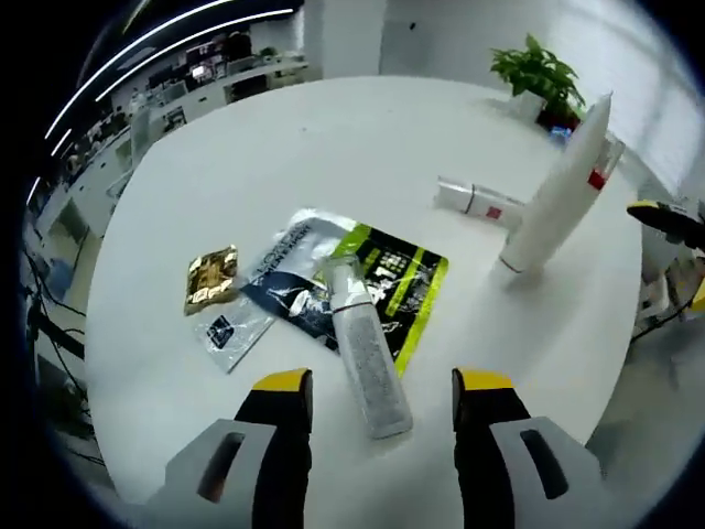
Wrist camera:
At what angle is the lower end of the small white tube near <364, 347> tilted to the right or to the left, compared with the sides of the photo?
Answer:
Right by 16°
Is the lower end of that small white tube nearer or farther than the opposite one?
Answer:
Nearer
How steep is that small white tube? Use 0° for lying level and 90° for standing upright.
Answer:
2°
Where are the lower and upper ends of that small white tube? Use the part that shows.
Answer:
<391, 435> and <340, 256>
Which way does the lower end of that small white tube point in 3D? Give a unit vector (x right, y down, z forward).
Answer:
(0.22, 0.78, -0.59)
